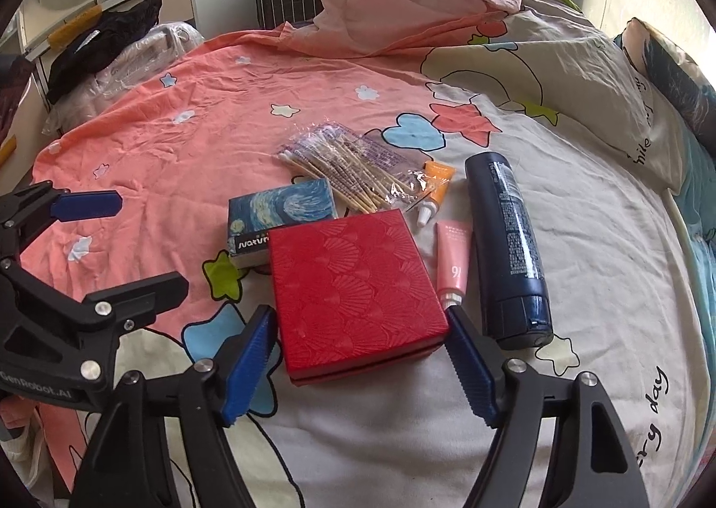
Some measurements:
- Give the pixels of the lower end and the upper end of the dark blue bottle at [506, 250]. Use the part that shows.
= [517, 350] and [483, 152]
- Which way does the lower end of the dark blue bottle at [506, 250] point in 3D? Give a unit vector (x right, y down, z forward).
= (-0.15, 0.83, -0.53)
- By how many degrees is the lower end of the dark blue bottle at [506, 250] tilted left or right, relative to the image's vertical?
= 10° right
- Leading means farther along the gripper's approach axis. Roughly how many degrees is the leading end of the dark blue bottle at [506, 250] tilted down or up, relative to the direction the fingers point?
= 40° up
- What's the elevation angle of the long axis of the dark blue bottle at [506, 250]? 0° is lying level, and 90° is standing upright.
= 0°
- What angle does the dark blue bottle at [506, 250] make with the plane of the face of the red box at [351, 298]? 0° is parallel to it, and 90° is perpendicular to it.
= 1°
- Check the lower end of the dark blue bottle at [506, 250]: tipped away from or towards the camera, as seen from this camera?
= towards
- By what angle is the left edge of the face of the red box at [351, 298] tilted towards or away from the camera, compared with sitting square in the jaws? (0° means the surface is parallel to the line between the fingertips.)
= 0°
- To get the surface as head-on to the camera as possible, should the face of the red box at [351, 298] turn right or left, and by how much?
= turn it 1° right
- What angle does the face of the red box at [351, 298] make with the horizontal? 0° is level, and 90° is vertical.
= 1°
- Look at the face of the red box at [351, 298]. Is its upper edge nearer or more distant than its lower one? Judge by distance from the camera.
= more distant
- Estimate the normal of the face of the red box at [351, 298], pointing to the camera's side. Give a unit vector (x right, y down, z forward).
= (0.00, -0.55, -0.84)
